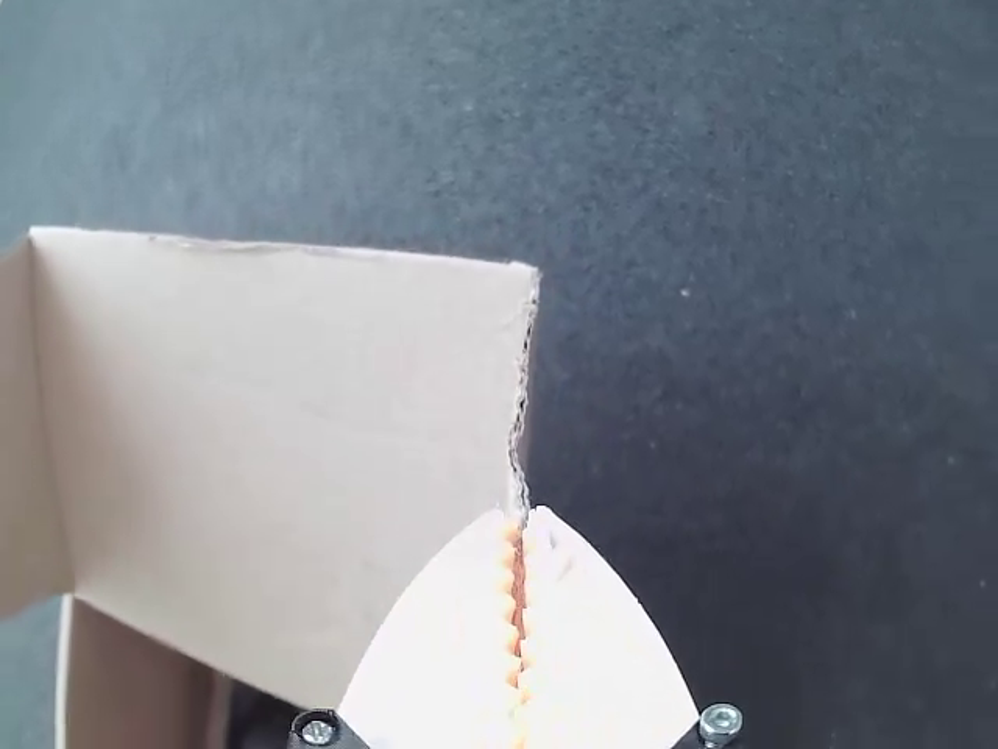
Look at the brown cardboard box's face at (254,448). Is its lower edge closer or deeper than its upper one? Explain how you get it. Normal (right, down, forward): [-0.35, 0.11, -0.93]
Result: deeper
